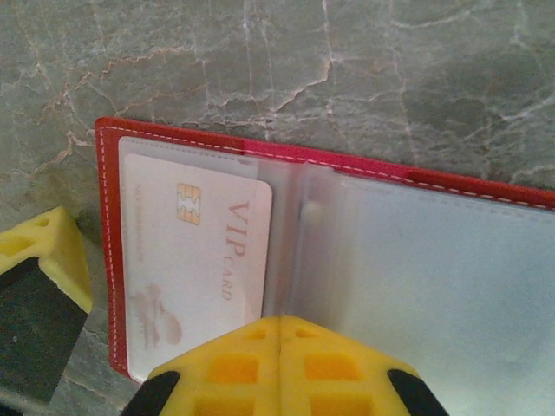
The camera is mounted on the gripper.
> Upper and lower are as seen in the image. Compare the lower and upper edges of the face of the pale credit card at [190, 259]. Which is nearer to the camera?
Upper.
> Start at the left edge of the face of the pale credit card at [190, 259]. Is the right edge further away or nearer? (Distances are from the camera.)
Nearer.
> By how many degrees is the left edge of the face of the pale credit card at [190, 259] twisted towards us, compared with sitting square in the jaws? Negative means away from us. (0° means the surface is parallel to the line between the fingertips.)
-26
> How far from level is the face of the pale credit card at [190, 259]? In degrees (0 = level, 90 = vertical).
1°.
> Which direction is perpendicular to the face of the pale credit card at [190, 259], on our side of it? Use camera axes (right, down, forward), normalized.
x=-0.45, y=0.23, z=-0.87
